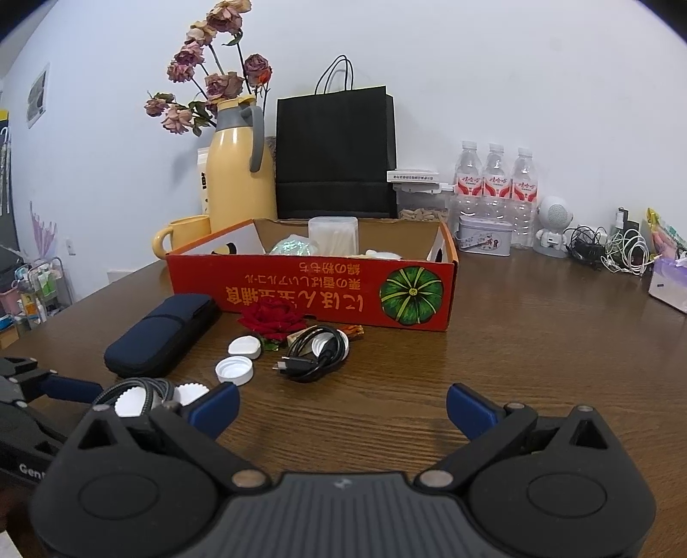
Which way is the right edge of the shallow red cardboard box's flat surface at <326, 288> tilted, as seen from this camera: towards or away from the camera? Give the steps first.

Normal (right, down, forward): x=-0.23, y=0.37, z=-0.90
Result: Towards the camera

